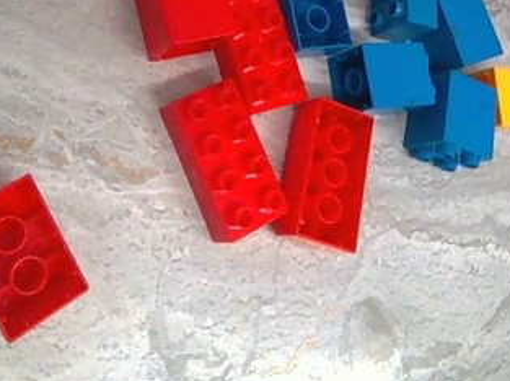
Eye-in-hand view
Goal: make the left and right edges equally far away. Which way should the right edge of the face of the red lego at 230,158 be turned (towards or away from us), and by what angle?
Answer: Turn it towards us by 21°
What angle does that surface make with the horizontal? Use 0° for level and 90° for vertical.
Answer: 4°
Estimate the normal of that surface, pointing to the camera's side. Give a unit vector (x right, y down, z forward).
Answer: [0.39, -0.04, -0.92]
